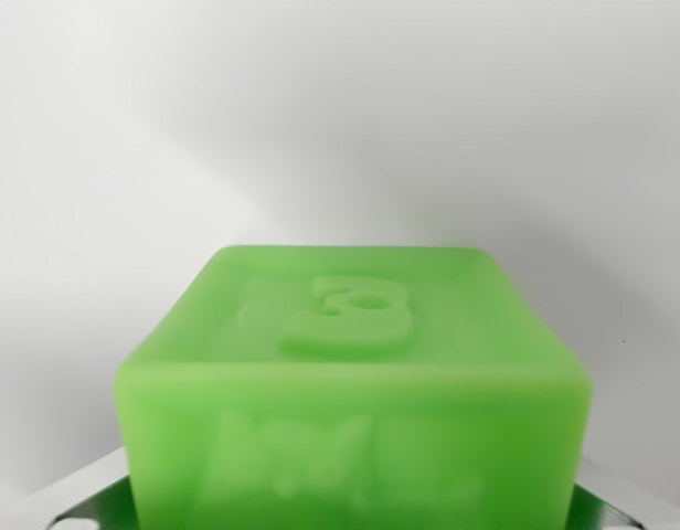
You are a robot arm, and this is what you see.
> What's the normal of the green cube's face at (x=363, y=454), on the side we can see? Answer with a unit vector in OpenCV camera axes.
[-0.02, 0.37, -0.93]
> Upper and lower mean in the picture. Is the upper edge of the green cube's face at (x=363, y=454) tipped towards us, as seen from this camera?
Yes
